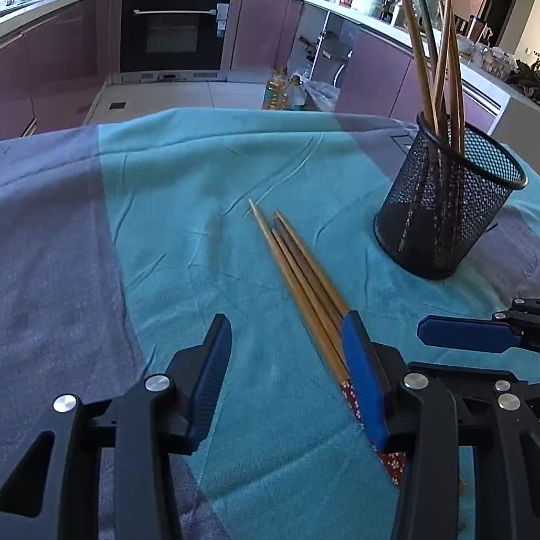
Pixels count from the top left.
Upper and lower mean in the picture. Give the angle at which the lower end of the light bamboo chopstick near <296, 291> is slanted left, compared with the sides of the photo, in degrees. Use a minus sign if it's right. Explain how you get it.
Ends: lower <343, 381>; upper <250, 199>
Result: -27

